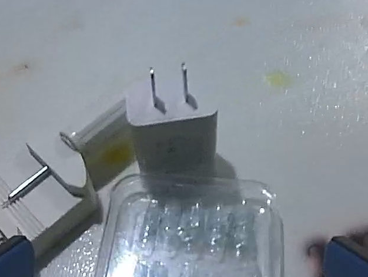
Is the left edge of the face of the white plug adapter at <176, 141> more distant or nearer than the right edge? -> nearer
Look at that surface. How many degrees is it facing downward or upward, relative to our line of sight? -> downward by 49°
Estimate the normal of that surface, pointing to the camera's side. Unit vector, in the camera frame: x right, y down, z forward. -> x=0.11, y=0.75, z=-0.65
